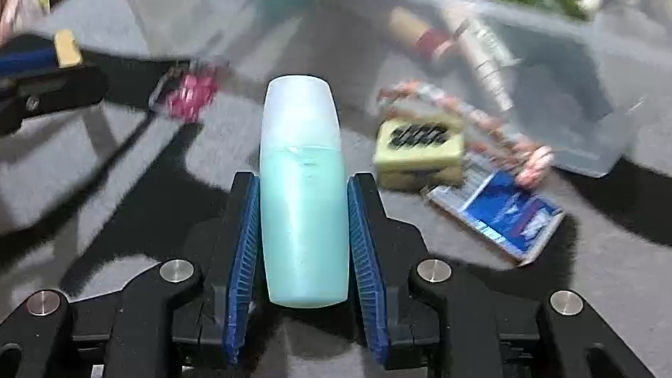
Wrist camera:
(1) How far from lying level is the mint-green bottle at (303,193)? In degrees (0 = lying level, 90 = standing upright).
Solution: 9°.
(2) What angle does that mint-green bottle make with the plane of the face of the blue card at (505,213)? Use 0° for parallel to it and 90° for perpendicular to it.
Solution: 7°.
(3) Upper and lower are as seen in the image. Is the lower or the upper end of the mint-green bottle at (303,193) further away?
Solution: Upper.
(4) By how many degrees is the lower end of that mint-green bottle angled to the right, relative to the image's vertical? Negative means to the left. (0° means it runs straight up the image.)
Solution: 3
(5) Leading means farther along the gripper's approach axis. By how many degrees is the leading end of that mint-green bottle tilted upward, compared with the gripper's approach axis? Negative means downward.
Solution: 37
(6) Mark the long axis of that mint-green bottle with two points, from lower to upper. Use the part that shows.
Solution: (309,309) and (297,75)
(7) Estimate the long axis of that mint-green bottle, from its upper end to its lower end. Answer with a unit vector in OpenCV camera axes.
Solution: (0.09, 0.92, -0.39)
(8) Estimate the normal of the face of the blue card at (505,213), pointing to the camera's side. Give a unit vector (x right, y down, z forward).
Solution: (-0.11, -0.49, -0.87)
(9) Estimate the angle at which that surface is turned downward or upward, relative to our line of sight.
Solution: 27° up.
